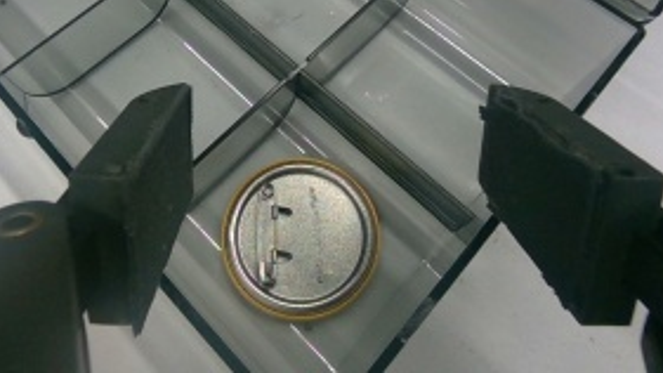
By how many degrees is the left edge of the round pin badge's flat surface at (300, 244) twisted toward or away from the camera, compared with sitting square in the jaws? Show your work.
Normal (right, down, forward): (0.06, -0.31, -0.95)
Line between the fingertips: (1.00, 0.00, 0.08)
Result: 1° away
